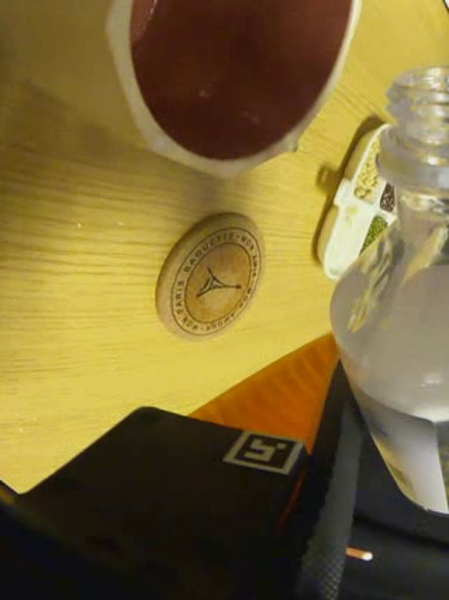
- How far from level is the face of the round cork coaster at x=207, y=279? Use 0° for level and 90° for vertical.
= 2 deg.
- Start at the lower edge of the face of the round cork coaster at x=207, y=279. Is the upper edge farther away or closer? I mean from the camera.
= Closer.
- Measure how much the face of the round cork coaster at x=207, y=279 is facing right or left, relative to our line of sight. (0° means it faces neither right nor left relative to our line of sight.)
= Right by 48 deg.
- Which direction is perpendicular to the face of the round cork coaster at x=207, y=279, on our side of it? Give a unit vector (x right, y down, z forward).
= (0.73, 0.36, -0.58)
